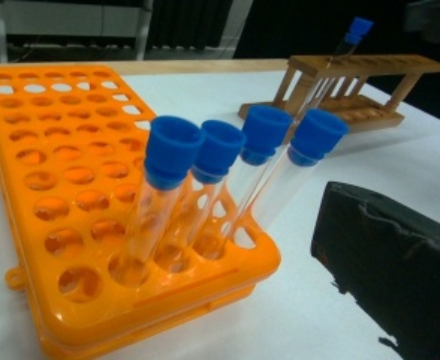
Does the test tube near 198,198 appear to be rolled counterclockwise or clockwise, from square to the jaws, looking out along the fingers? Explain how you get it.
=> Ends: lower 164,269; upper 232,124
Axis, upper to lower (right, down, forward): [-0.34, 0.70, 0.63]
Fingers: [-0.27, -0.30, 0.91]
Result: CW
